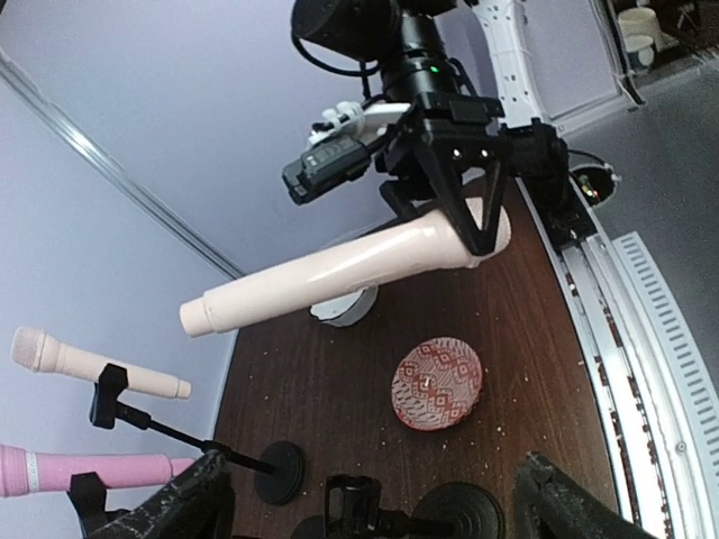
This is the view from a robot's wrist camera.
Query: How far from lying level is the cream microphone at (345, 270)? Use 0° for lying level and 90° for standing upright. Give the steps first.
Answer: Ends: right (509, 221); left (181, 321)
Axis, left to right (right, down, forward): (0.96, -0.29, -0.04)
Up: (-0.59, -0.57, -0.57)
Result: 22°
